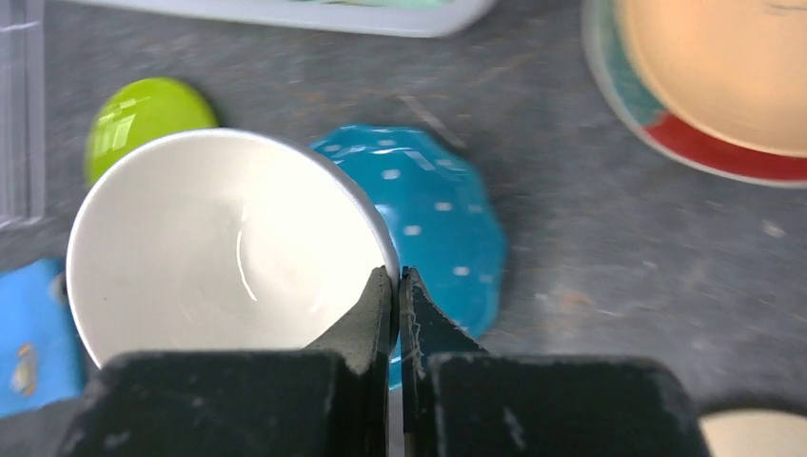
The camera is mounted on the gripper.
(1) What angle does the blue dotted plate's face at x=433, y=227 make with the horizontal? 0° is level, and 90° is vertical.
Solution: 2 degrees.
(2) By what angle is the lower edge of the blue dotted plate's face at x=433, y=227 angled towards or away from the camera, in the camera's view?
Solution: 3 degrees away from the camera.
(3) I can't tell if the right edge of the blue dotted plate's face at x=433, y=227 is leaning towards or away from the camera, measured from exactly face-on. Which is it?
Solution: Towards the camera.
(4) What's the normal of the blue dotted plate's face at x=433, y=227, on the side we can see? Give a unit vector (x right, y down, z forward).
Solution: x=-0.31, y=0.05, z=-0.95
